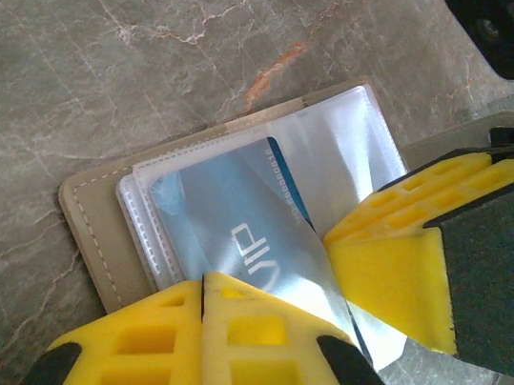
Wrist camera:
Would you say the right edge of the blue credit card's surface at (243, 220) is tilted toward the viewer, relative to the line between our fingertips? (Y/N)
N

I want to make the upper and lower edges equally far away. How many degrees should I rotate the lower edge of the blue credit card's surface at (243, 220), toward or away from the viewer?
Turn it away from the viewer by 13°.

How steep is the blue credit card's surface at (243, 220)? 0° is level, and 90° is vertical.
5°.

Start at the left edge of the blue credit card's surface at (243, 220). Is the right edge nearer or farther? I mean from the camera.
Farther.

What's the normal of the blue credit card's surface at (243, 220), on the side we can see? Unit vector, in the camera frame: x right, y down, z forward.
[0.62, -0.24, -0.74]

